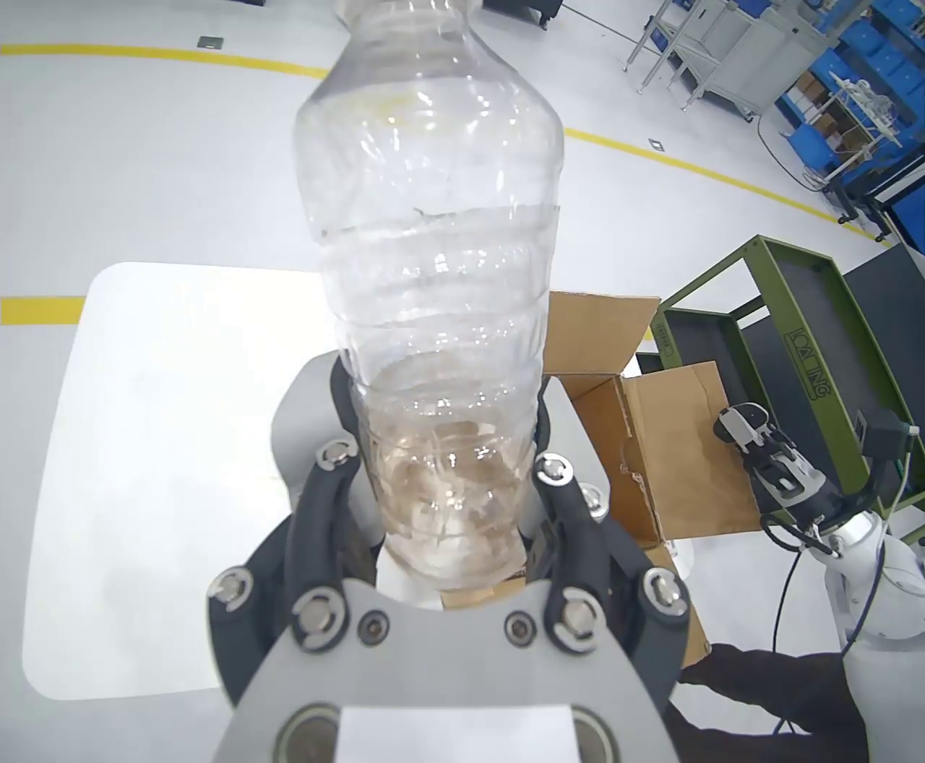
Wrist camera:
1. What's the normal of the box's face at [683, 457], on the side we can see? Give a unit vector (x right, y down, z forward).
[-0.42, -0.23, -0.88]
